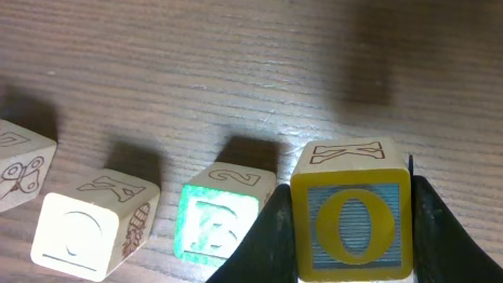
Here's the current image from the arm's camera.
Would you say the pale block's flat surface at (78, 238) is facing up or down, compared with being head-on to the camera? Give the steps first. Normal (right, down, forward): (-0.26, 0.21, -0.94)
Result: down
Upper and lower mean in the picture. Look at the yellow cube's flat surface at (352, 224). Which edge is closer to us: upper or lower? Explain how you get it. Normal (right, down, forward): (-0.24, 0.21, -0.95)
Result: upper
